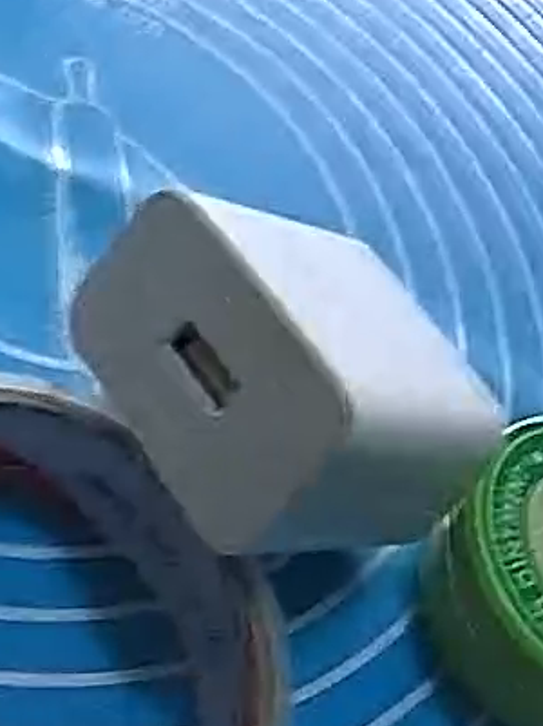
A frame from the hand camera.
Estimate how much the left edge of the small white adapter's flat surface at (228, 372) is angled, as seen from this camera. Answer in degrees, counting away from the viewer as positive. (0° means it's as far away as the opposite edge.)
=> 29
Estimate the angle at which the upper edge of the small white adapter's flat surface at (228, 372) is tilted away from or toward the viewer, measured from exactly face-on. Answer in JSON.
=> {"direction": "away", "degrees": 9}
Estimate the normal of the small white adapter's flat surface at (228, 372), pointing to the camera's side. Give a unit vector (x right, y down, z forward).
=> [-0.46, -0.15, -0.88]
